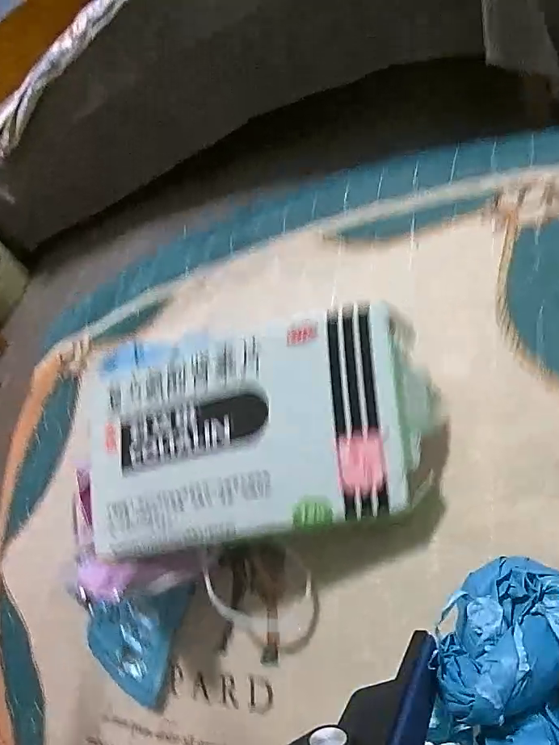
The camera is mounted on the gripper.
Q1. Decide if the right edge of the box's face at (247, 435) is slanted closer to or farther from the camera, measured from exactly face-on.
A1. Closer to the camera

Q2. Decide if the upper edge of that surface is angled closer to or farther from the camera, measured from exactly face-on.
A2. Farther from the camera

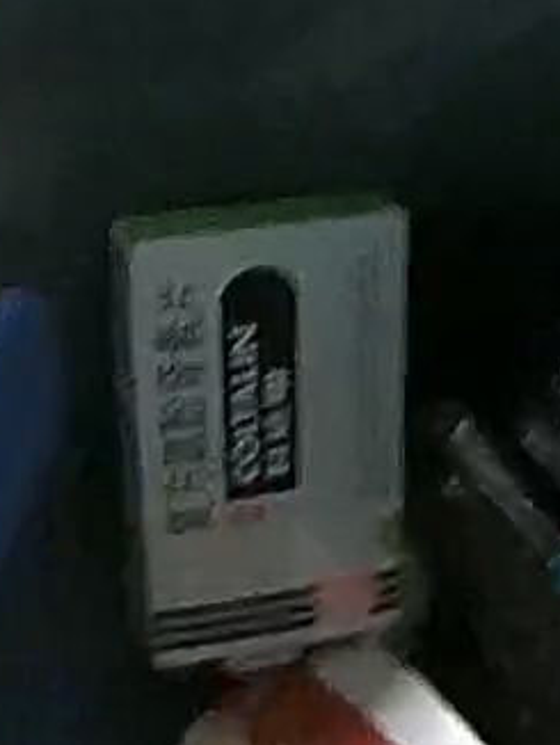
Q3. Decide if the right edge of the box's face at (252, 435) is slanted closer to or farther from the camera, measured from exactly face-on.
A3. Farther from the camera

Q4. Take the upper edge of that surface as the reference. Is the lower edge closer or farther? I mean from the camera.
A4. Farther

